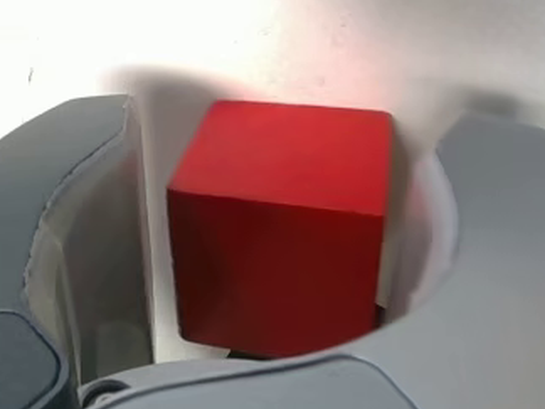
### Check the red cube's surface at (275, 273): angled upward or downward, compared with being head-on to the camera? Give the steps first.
Normal (right, down, forward): (-0.13, 0.48, -0.87)
Result: Down.

